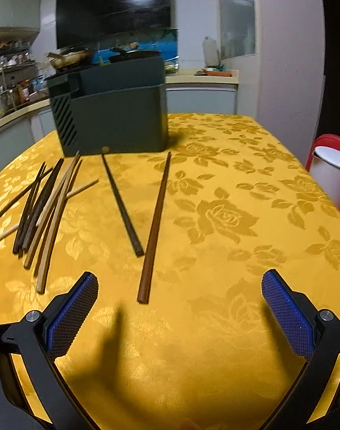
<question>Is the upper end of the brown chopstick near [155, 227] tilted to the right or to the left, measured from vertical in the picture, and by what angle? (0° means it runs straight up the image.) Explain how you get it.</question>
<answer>Ends: upper [170, 152]; lower [141, 303]
Result: Right by 11°.</answer>
